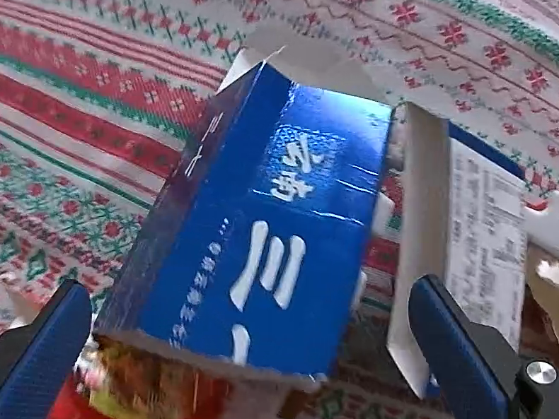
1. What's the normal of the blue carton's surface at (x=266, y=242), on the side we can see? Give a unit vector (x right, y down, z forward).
[0.11, -0.43, -0.89]
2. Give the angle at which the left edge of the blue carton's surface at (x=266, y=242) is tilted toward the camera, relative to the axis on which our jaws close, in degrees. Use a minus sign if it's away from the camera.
2
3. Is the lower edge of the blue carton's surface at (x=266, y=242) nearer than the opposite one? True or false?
True
